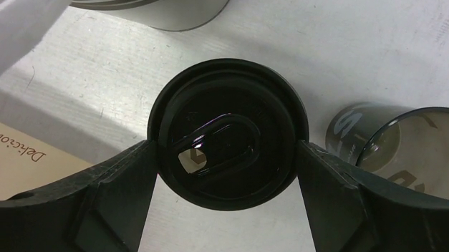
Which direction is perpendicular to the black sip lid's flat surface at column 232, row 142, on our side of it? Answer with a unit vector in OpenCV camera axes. (-0.02, 0.22, -0.98)
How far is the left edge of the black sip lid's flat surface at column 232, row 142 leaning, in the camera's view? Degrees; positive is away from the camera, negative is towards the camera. 0
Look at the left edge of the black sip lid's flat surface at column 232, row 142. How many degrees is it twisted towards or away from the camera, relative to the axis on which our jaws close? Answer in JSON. {"direction": "away", "degrees": 1}
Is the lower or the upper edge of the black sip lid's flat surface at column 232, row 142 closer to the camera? upper
